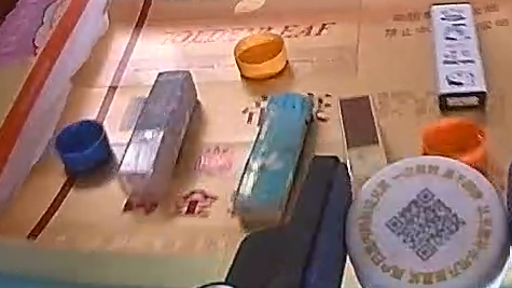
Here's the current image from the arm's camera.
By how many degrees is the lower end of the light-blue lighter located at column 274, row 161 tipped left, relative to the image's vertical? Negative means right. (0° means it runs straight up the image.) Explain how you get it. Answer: Ends: lower column 252, row 232; upper column 296, row 90
Result: 17
